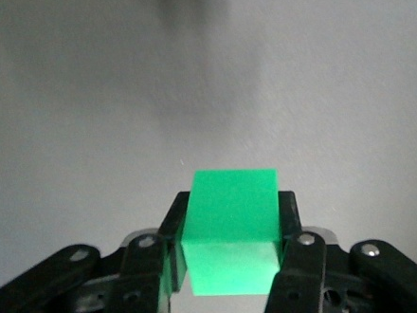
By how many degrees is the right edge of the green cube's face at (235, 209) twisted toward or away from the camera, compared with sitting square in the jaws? away by 2°
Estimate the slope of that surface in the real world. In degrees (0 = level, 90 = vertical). 85°
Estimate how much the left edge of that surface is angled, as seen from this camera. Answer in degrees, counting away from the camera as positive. 1
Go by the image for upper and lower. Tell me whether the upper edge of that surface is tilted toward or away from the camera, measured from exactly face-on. away
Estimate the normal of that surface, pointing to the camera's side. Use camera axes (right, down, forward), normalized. (-0.06, -0.77, -0.64)
